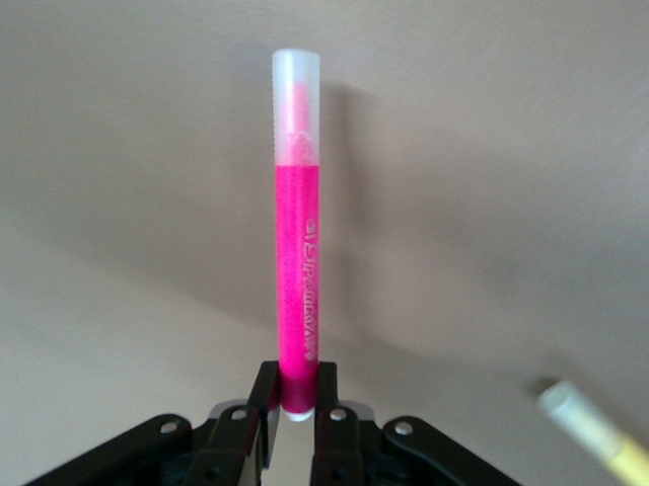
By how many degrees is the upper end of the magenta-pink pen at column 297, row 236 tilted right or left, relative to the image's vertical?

0°

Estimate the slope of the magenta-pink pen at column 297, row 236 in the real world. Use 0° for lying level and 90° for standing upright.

10°

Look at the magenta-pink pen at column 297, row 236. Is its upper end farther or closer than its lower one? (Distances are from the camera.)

closer

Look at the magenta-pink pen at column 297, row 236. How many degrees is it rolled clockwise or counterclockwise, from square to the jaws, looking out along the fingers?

clockwise by 2°

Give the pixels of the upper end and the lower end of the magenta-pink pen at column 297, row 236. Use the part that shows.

column 297, row 50 and column 297, row 420

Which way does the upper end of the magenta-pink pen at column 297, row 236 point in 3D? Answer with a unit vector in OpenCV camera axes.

(0.01, -0.98, -0.20)

